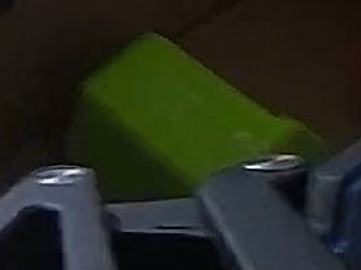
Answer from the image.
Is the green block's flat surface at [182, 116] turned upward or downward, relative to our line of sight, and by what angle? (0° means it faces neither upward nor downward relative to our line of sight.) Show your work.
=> Normal (right, down, forward): x=-0.07, y=-0.63, z=-0.77
Result: 40 degrees up
